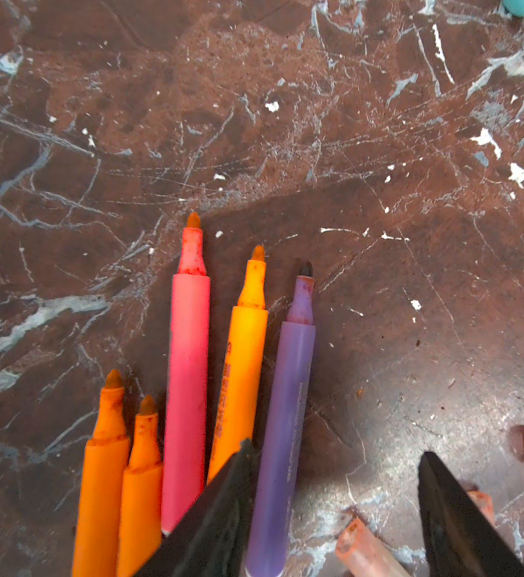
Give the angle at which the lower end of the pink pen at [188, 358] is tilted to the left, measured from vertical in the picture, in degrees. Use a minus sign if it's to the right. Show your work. Ends: lower [180, 530]; upper [194, 213]
Result: 3
